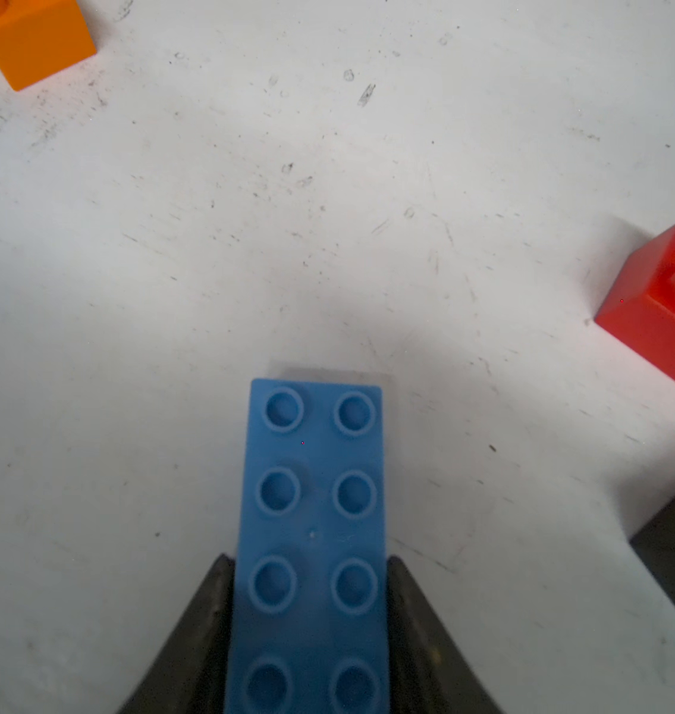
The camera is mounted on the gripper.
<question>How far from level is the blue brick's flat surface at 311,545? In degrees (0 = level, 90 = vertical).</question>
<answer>2 deg</answer>
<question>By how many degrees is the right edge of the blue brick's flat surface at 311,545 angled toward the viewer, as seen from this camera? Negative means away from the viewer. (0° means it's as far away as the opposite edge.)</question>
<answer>-5</answer>
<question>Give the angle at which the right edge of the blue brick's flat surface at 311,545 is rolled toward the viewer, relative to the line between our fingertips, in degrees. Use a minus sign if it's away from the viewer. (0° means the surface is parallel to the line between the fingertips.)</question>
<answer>-4</answer>
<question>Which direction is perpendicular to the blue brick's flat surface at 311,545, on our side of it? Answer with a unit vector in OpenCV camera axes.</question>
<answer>[0.15, -0.33, -0.93]</answer>
